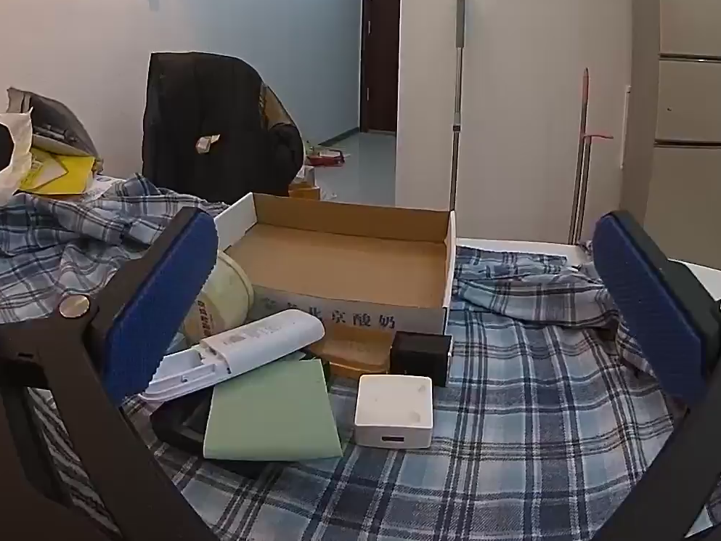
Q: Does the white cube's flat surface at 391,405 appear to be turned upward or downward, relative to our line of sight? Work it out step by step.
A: Normal (right, down, forward): x=0.00, y=-0.88, z=-0.48
Result: upward
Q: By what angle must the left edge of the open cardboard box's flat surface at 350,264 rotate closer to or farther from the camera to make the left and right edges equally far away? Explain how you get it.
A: Normal (right, down, forward): x=-0.02, y=-0.85, z=-0.52
Result: turn it 3 degrees closer to the camera
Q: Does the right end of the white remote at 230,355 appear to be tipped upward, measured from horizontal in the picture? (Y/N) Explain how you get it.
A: Ends: right 317,314; left 142,390
Result: Y
